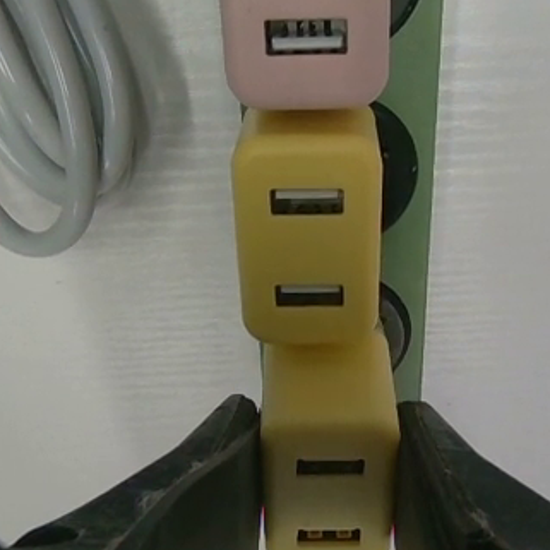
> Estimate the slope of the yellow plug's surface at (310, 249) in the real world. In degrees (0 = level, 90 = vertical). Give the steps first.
Normal (right, down, forward): [-0.07, 0.43, -0.90]
Up: [-0.04, 0.42, -0.91]
Result: 2°
